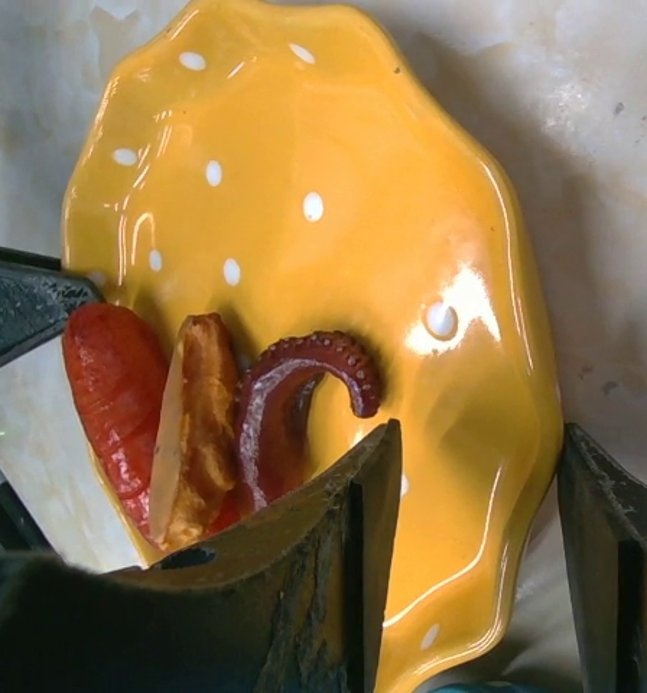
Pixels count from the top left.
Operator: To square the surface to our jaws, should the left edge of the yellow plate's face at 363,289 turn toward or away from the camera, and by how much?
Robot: Turn it toward the camera by 31°
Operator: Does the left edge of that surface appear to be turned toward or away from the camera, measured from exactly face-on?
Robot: Away
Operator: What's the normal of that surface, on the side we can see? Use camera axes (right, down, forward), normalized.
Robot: (-0.72, 0.15, -0.68)
